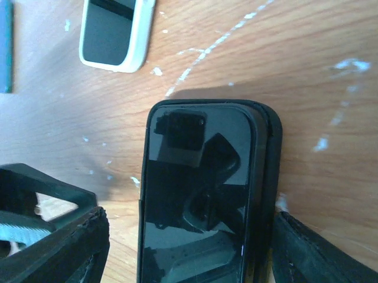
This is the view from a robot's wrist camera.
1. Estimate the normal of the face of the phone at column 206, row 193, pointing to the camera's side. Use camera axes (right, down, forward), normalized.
[-0.68, 0.01, -0.73]
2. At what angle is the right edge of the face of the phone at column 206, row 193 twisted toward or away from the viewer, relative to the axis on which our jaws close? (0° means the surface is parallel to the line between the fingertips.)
toward by 42 deg
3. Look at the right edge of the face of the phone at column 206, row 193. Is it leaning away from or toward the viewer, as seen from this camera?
toward
